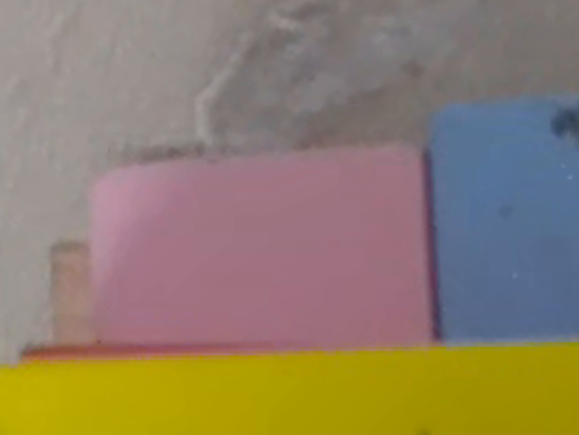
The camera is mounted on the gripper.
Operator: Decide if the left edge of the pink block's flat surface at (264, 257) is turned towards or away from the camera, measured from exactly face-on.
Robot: away from the camera
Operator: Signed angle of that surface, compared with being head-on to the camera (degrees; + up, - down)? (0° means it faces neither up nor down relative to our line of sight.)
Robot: 7
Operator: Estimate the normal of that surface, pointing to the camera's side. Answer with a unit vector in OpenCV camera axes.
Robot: (-0.16, -0.14, -0.98)
